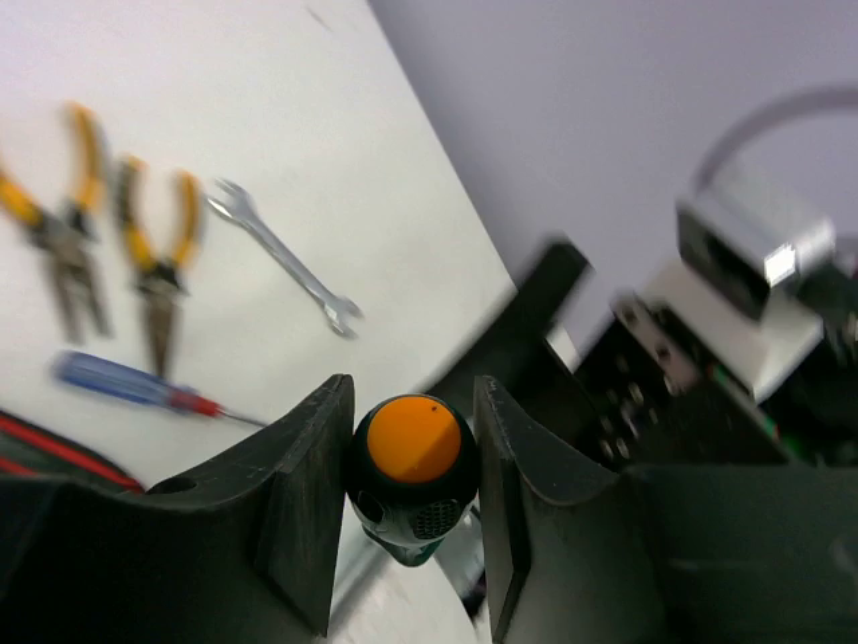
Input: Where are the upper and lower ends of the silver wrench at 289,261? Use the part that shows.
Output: 213,184 and 358,332
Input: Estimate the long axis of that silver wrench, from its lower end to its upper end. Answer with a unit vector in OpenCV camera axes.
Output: (-0.61, -0.68, -0.40)
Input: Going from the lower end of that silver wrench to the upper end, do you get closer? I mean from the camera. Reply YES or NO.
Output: YES
